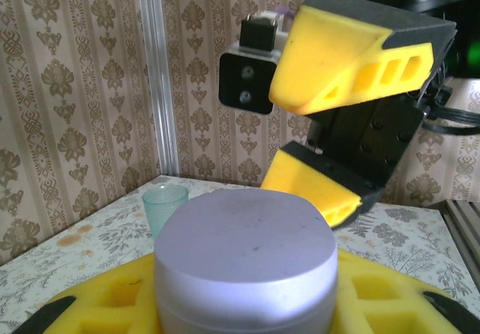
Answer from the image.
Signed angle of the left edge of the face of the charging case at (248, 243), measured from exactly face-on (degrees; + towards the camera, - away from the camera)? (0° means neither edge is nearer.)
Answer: 1
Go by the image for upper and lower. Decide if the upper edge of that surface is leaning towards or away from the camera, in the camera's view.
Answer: Away from the camera.
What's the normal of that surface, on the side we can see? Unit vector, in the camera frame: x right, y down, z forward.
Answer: [0.00, -0.95, -0.32]
